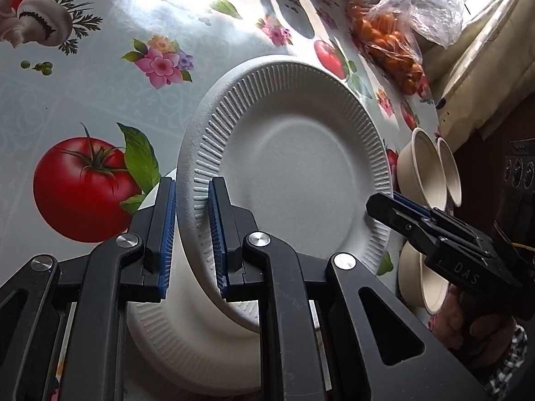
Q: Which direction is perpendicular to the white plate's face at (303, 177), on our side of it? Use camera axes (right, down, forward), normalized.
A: x=0.58, y=-0.09, z=-0.81
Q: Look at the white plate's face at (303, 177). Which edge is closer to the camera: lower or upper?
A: the lower edge
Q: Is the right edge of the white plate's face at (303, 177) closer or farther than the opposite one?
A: farther
